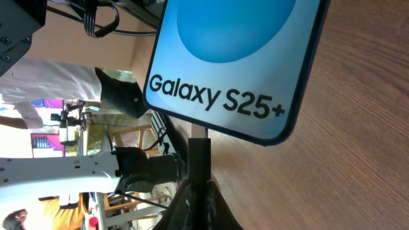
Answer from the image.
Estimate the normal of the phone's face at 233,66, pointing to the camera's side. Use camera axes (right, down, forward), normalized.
(-0.47, -0.08, -0.88)
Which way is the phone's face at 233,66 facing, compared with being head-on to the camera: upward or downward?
up
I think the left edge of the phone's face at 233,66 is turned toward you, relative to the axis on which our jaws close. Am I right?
no
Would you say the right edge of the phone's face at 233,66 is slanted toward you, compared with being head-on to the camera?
yes
